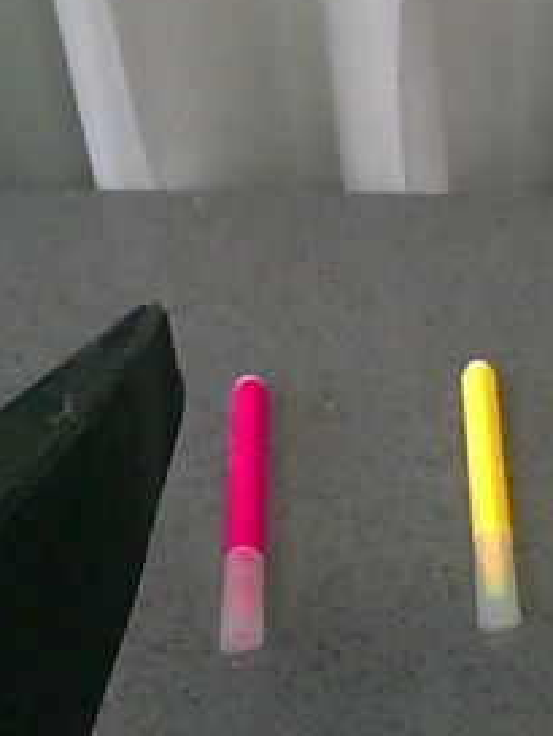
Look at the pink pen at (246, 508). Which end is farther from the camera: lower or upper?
Upper

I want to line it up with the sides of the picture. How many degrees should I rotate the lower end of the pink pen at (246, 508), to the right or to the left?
Turn it 2 degrees right

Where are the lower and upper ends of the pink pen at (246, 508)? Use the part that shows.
(241, 651) and (250, 376)

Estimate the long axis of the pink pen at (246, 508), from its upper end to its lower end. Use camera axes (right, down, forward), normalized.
x=0.01, y=0.70, z=-0.71

